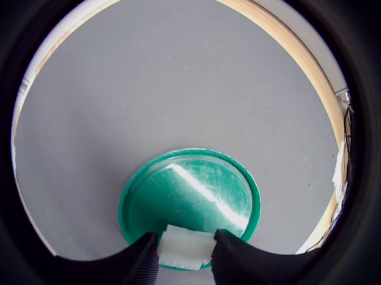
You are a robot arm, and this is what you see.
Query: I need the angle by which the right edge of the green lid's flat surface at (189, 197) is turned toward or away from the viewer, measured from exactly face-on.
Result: 6° away from the viewer.
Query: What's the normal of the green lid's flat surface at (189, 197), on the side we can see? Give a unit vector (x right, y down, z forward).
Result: [0.11, -0.06, -0.99]
